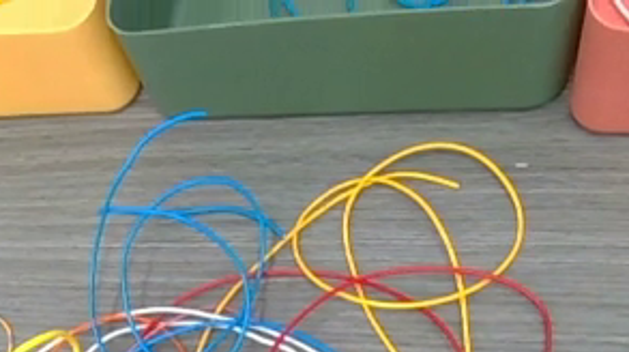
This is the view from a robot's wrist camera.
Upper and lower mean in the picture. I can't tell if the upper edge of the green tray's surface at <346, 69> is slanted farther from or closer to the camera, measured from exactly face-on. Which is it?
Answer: Closer
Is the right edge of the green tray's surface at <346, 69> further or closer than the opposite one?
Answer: Closer
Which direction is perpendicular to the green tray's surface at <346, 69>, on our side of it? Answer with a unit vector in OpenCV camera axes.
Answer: (-0.13, 0.86, -0.49)
